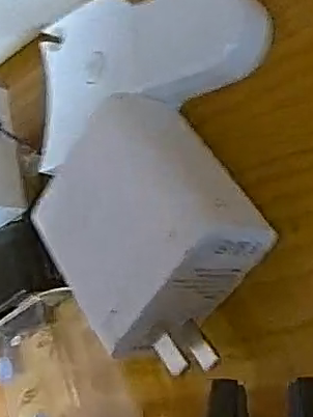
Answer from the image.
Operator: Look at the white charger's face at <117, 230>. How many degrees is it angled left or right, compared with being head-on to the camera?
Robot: Left by 47°
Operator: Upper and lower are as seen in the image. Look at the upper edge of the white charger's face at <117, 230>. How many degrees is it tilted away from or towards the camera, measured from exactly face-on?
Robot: Away from the camera by 4°
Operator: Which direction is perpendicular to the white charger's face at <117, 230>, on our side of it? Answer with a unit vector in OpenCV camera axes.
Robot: x=-0.69, y=-0.07, z=-0.72
